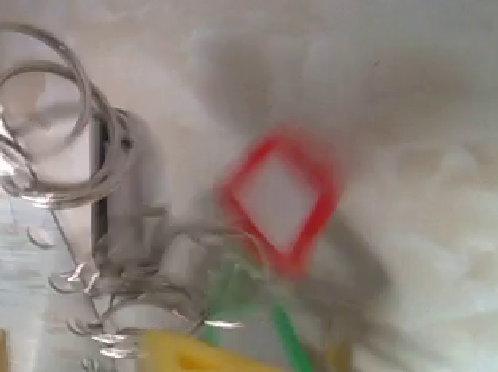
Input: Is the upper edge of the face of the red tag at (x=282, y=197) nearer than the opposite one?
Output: yep
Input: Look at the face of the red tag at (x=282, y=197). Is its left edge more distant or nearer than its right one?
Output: more distant
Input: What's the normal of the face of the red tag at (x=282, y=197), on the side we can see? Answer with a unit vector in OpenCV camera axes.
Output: x=-0.59, y=0.11, z=-0.80
